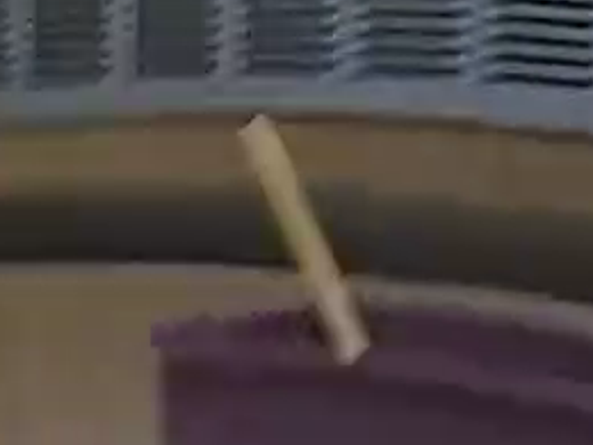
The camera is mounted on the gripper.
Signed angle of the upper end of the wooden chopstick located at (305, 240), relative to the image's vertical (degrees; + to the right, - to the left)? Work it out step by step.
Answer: Ends: upper (249, 120); lower (358, 361)
Result: -24
